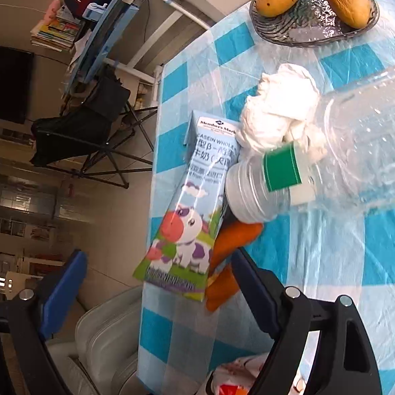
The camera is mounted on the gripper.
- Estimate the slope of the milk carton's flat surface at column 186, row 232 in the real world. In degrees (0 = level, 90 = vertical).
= 47°.
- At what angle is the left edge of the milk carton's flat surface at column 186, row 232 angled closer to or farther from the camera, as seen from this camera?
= 1° closer.
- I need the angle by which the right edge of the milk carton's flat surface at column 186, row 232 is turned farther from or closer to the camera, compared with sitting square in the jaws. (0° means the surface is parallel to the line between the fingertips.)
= 7° closer.
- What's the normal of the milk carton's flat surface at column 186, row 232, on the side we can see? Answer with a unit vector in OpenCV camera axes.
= [0.07, -0.24, -0.97]
